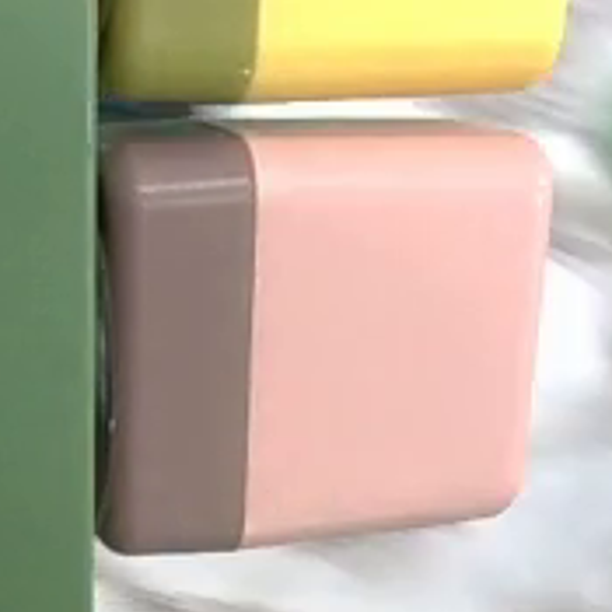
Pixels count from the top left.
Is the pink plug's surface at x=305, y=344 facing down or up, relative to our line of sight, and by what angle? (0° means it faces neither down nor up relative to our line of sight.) Down by 14°
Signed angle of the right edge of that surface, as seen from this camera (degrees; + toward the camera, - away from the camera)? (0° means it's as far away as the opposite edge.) -25
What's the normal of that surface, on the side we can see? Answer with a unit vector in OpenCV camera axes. x=0.42, y=0.20, z=-0.89
